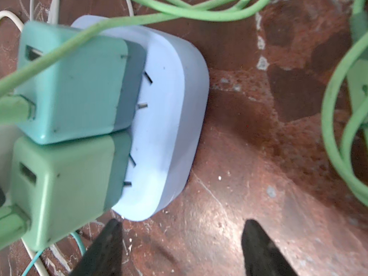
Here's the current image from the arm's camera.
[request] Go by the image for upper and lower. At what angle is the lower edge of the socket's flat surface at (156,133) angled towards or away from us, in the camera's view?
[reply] away from us by 14°
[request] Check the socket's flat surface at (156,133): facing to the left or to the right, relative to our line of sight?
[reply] to the left
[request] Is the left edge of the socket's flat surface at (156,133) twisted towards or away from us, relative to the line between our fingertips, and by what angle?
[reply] away from us by 27°
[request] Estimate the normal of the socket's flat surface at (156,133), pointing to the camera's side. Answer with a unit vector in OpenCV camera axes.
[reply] x=-0.44, y=0.23, z=-0.87
